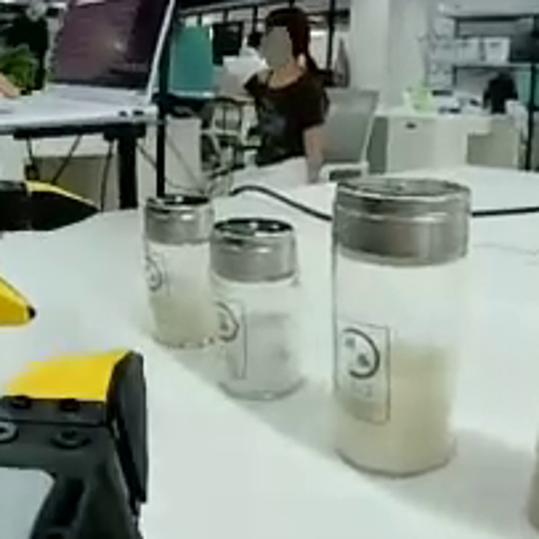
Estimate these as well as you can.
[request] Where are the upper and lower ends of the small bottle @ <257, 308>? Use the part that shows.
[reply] <258, 218> and <259, 397>
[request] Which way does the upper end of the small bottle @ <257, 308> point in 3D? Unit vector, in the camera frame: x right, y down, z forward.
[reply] x=0.03, y=-0.96, z=-0.27
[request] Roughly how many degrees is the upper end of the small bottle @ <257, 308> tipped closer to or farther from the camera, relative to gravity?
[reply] 3° farther.
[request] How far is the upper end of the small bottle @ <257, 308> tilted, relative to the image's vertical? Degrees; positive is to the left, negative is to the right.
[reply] 1
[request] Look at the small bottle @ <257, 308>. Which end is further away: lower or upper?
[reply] Lower.
